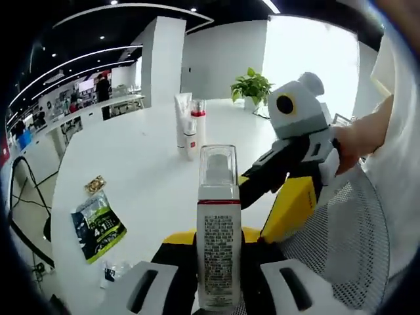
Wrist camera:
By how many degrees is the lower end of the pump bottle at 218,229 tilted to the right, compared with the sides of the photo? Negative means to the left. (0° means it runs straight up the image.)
0
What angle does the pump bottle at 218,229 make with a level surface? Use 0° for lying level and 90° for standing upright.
36°
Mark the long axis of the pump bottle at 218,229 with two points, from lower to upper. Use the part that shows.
217,311 and 218,144
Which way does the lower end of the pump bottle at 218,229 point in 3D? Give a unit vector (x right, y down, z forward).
x=-0.02, y=0.92, z=-0.38
